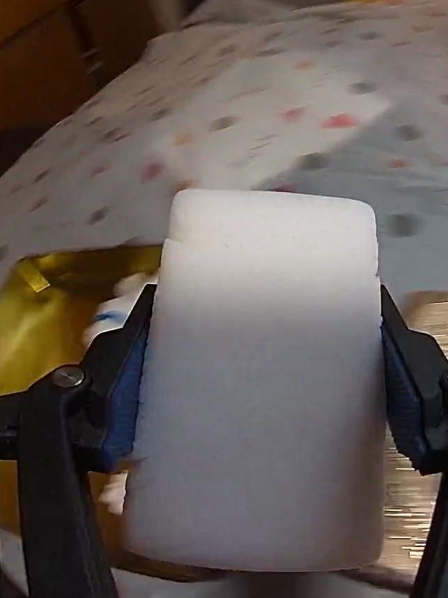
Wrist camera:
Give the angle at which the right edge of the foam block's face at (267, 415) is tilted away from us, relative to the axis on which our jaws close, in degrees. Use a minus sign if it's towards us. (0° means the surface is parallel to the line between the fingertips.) 5
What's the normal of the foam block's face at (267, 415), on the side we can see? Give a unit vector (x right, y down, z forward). x=0.01, y=-0.36, z=-0.93
